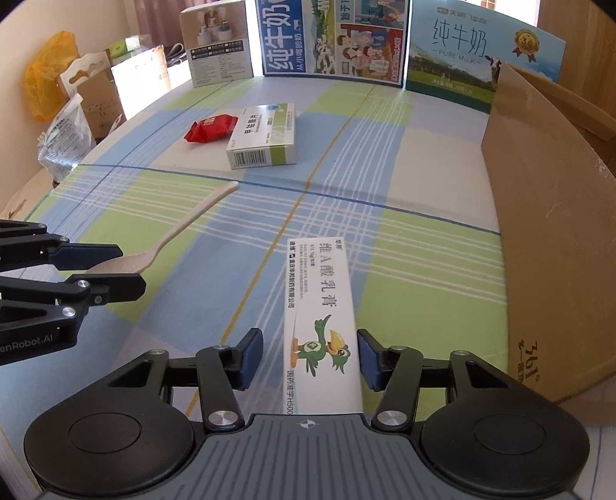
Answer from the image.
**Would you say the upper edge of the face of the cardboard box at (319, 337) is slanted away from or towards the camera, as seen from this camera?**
Away

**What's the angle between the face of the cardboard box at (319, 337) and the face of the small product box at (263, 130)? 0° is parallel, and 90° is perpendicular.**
4°

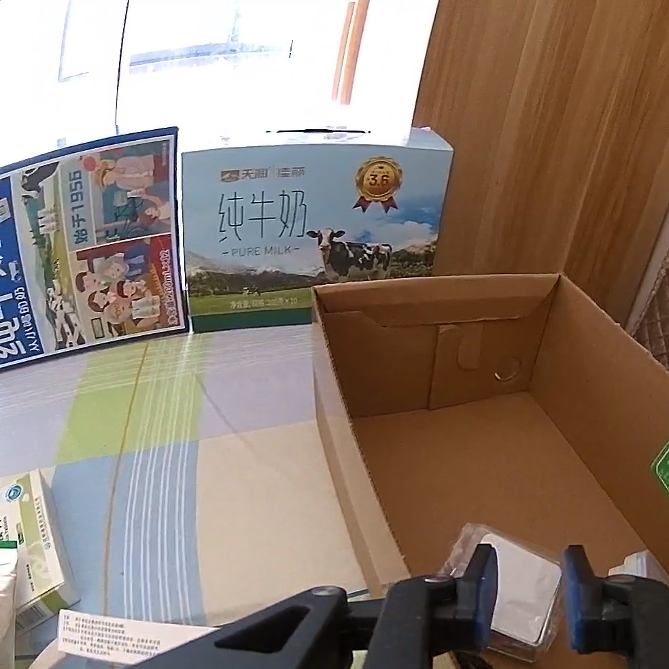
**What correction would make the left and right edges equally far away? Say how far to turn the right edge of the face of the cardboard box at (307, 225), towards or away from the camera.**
0°

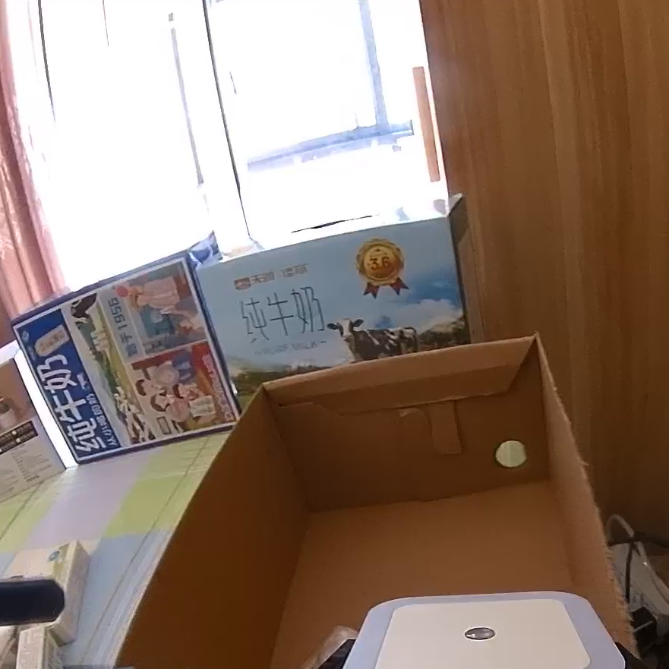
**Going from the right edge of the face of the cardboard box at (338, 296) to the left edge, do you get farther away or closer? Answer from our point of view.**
Farther away

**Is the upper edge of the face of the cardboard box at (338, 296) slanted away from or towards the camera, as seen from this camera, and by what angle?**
Towards by 19°

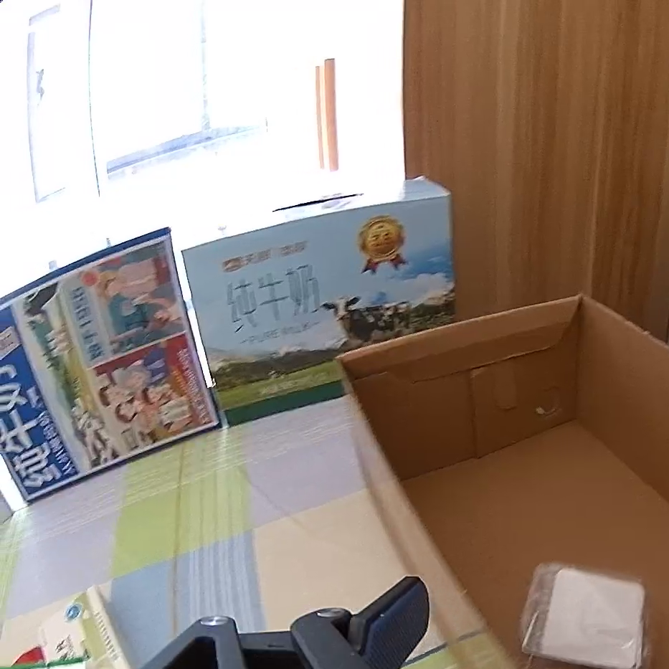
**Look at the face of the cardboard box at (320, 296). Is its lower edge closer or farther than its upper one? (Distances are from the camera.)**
Farther

